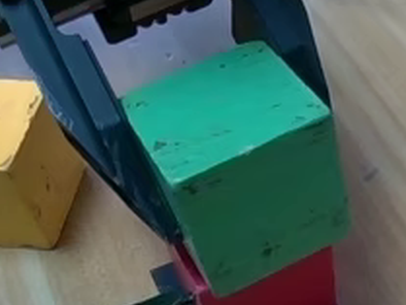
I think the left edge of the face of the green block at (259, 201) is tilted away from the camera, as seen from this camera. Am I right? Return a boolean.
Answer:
False
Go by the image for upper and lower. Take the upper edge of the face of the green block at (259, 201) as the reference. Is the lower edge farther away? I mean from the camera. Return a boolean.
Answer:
True
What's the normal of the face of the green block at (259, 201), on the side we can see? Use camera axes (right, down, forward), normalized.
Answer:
(0.36, 0.53, -0.77)
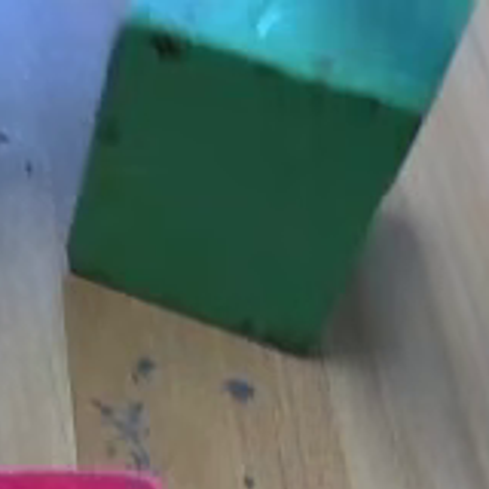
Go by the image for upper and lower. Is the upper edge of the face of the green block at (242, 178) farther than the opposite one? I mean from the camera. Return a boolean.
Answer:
False
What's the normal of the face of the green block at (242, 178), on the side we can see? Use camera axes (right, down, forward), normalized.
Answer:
(-0.23, 0.57, -0.79)
